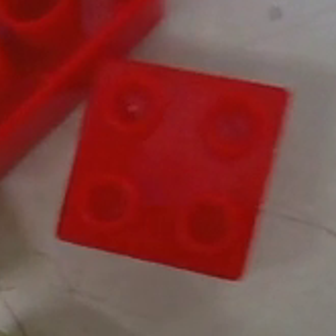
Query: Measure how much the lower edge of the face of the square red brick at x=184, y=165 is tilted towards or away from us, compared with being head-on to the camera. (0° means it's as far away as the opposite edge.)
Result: 7° towards us
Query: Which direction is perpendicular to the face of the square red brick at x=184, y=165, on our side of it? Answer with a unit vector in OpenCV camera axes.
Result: (-0.01, -0.11, -0.99)
